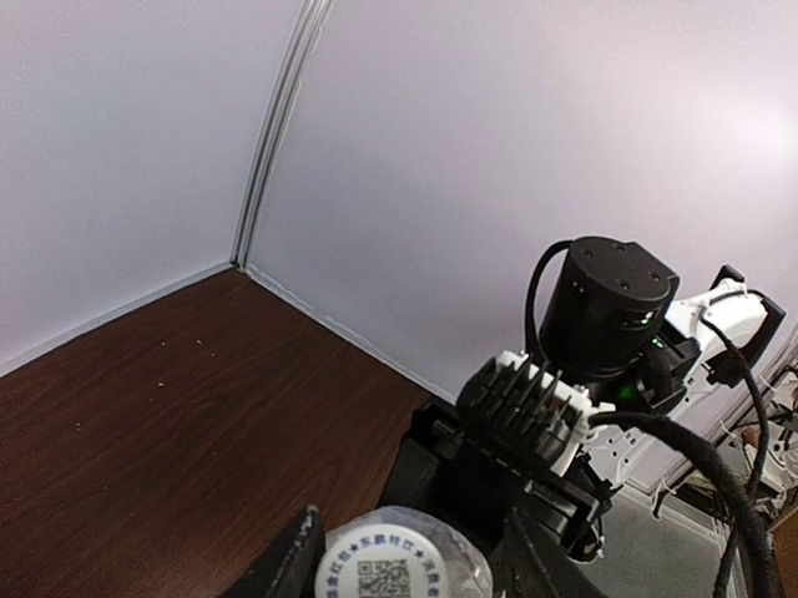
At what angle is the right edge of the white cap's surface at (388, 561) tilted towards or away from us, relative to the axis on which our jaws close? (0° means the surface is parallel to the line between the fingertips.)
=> 0 degrees
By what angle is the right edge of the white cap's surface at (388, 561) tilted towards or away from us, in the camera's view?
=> 3 degrees towards
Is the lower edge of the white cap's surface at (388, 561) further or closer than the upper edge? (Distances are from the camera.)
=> Closer
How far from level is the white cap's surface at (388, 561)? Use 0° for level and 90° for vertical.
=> 24 degrees
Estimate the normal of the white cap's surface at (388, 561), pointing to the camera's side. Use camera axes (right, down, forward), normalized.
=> (-0.02, -0.76, -0.65)
